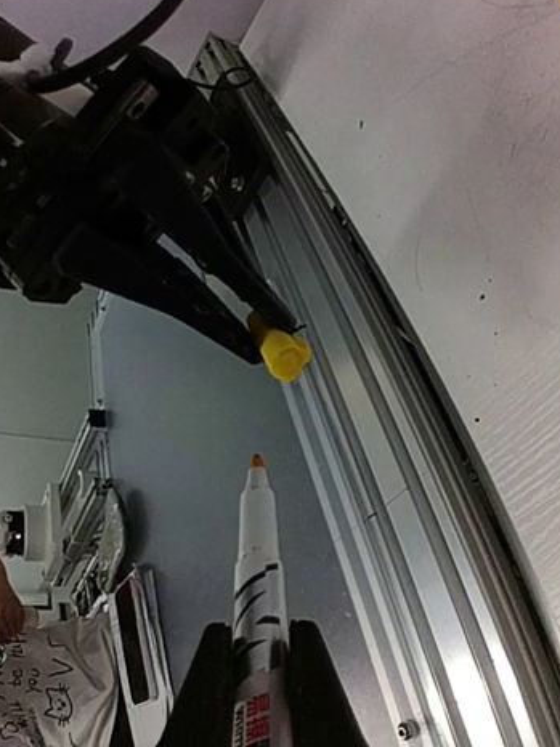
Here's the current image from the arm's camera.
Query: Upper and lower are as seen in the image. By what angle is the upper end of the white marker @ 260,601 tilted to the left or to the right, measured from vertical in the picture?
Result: 0 deg
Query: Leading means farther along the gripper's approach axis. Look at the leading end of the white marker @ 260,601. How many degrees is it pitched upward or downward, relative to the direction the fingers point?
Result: 2 deg up
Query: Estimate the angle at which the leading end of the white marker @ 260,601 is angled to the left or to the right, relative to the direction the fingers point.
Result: 0 deg
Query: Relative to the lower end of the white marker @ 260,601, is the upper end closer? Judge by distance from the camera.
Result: no
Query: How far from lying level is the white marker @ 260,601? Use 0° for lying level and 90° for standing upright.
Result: 22 deg
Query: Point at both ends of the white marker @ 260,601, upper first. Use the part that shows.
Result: 259,456 and 261,746
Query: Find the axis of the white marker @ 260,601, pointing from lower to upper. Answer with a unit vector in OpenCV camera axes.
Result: [-0.03, -0.49, 0.87]
